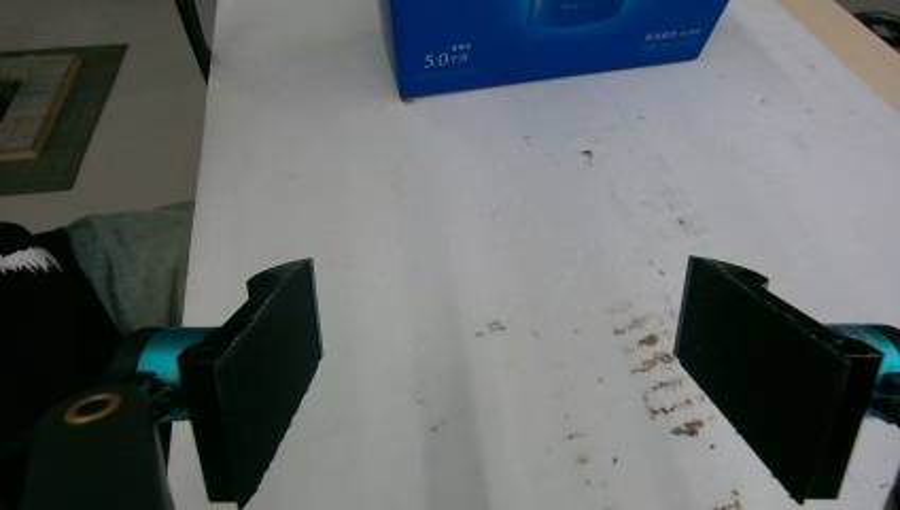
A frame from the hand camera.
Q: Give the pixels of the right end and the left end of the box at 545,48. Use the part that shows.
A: 723,33 and 391,63
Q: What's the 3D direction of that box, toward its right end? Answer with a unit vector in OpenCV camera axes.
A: [0.98, -0.16, 0.16]
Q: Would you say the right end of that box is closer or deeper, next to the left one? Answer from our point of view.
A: Deeper.
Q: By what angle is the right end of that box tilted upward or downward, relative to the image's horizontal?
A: Up by 5°.
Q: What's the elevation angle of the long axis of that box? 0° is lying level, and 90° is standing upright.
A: 2°.
